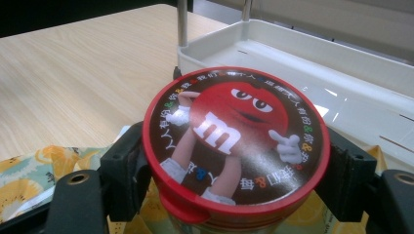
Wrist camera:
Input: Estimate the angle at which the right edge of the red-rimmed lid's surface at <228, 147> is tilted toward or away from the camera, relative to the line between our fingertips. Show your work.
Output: Normal (right, down, forward): (0.04, -0.65, -0.76)
Line between the fingertips: (1.00, 0.01, 0.01)
Result: 2 degrees away
